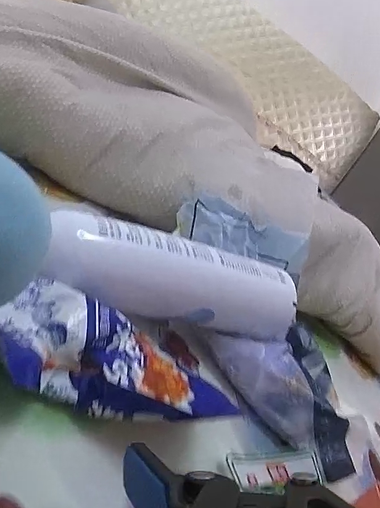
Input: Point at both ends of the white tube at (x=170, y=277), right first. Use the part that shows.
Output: (x=295, y=314) and (x=44, y=245)
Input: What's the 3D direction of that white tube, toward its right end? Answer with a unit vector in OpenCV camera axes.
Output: x=0.77, y=0.24, z=0.59
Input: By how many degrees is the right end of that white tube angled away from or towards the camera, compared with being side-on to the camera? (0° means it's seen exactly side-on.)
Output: Away from the camera by 38 degrees.
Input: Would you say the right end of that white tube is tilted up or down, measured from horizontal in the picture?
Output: Down.
